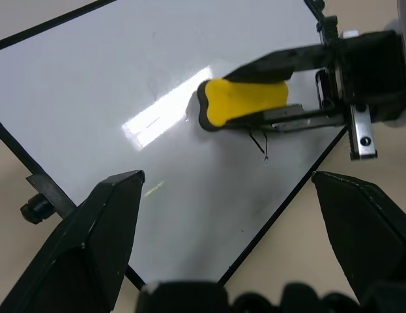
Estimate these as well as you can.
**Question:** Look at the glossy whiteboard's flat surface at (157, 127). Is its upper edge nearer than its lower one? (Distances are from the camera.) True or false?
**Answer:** False.

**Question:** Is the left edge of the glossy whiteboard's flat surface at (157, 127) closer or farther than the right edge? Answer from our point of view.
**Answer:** Closer.

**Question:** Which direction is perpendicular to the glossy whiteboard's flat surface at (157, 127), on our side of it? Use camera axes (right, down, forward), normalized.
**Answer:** x=0.37, y=-0.18, z=-0.91

